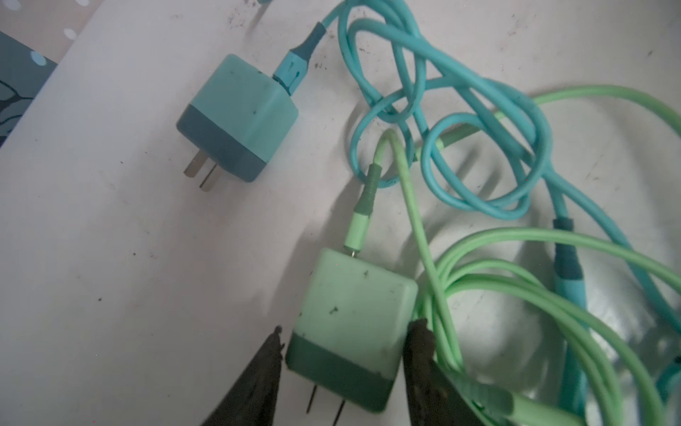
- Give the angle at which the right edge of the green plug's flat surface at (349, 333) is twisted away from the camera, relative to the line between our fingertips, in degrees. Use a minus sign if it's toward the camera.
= -12
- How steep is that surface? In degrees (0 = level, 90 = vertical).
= 3°
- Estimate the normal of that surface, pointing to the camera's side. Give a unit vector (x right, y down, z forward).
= x=-0.18, y=-0.18, z=-0.97
